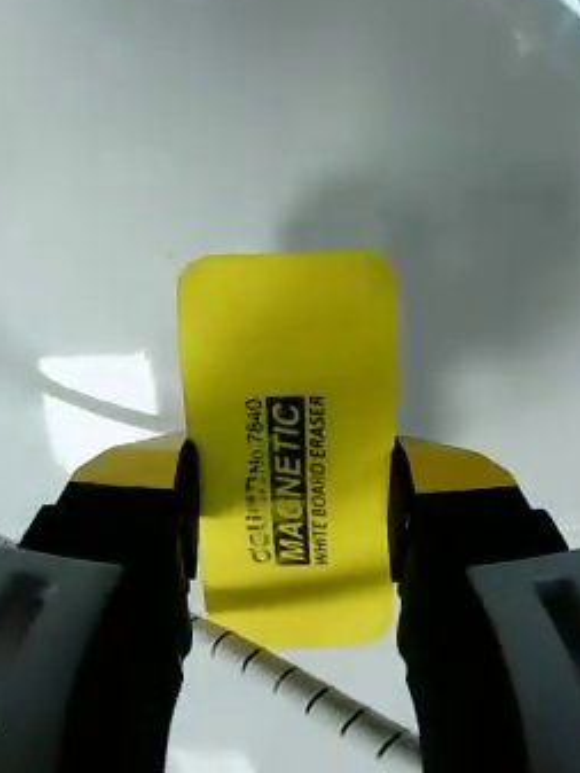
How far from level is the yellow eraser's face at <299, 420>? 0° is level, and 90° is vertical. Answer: 6°
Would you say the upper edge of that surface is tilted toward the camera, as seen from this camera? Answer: Yes
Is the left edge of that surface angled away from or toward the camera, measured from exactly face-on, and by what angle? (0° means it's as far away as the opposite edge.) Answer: 2° away
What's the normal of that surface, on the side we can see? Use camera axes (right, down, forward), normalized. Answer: (-0.05, 0.16, -0.99)
